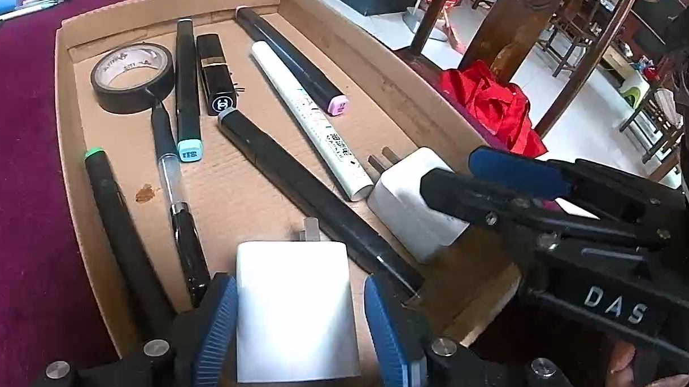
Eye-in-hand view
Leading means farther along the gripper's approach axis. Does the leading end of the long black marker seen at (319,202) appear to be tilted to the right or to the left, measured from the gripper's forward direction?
left
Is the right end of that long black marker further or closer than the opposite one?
closer
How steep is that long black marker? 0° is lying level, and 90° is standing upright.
0 deg
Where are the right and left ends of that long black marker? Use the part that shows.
(417,290) and (219,114)
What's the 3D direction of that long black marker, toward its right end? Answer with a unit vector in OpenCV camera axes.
x=0.74, y=0.64, z=-0.21
